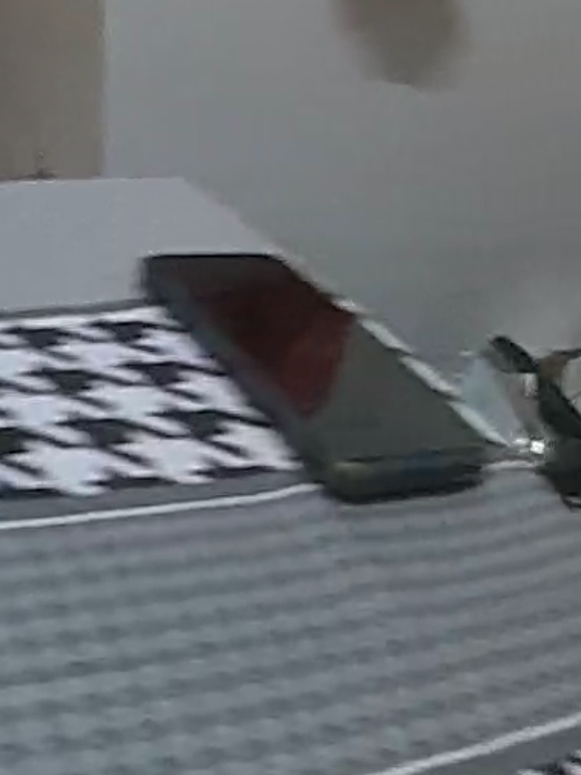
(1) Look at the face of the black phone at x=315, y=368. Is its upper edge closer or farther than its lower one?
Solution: Farther
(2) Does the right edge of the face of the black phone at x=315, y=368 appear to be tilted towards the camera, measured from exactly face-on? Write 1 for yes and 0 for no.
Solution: 0
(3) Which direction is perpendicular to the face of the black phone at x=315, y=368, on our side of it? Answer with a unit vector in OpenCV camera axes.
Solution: (0.21, -0.86, -0.46)
